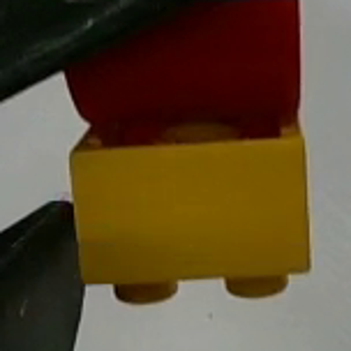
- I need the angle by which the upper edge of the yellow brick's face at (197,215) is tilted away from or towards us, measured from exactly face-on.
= towards by 22 deg
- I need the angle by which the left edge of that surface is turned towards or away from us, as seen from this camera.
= away by 6 deg
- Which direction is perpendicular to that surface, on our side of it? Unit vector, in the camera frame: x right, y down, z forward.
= (-0.13, 0.33, -0.94)
